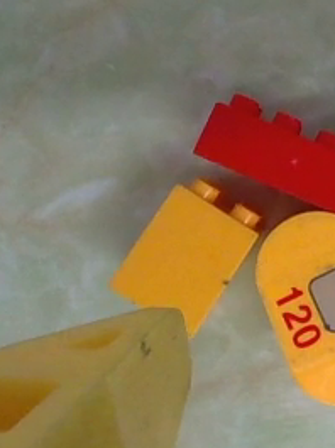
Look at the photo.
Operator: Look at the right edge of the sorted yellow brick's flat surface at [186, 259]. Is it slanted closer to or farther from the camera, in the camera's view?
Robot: Closer
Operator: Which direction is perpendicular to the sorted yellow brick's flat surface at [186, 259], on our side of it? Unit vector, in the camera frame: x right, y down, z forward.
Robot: (-0.20, 0.05, -0.98)
